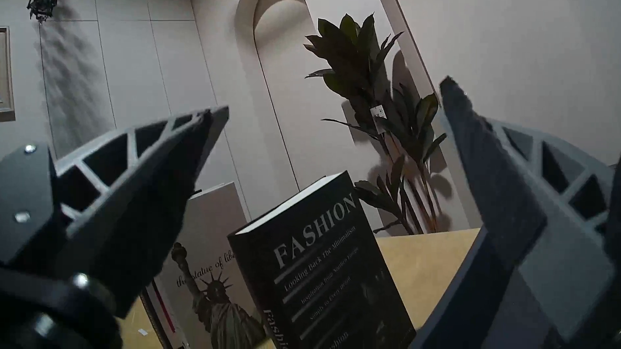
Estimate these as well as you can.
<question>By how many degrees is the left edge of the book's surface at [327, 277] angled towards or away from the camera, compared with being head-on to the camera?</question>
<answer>towards the camera by 47 deg</answer>
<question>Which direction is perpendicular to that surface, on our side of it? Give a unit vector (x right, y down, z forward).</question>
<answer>(0.71, -0.21, -0.68)</answer>
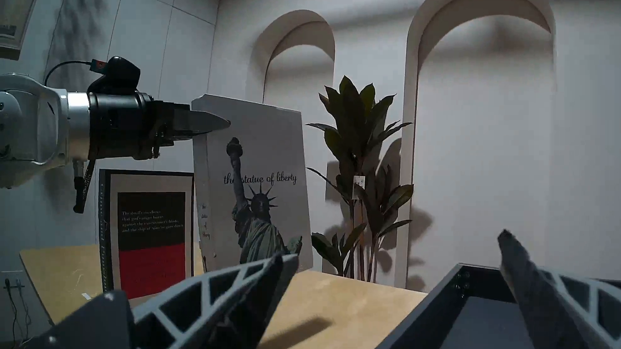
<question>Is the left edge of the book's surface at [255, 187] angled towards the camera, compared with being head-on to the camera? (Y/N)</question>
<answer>Y</answer>
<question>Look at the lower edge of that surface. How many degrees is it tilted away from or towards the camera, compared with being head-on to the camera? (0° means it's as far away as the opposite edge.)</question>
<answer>towards the camera by 3 deg</answer>
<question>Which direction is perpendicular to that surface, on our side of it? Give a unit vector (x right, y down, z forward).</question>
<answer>(0.70, -0.07, -0.71)</answer>
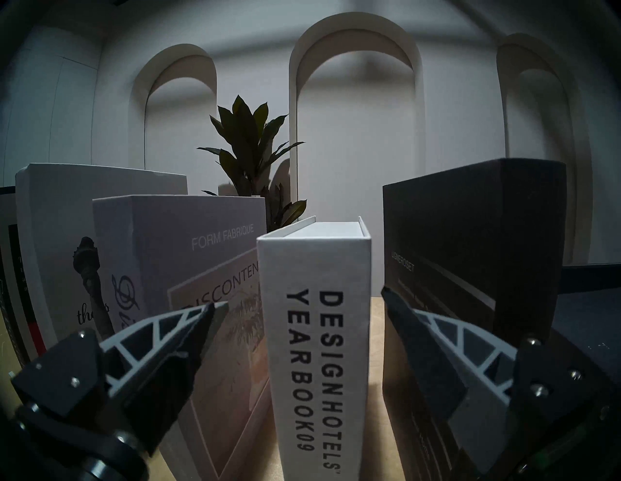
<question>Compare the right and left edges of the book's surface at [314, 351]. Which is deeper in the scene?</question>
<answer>the left edge</answer>
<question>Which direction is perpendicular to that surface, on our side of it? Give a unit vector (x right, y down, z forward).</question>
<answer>(-0.17, 0.17, -0.97)</answer>
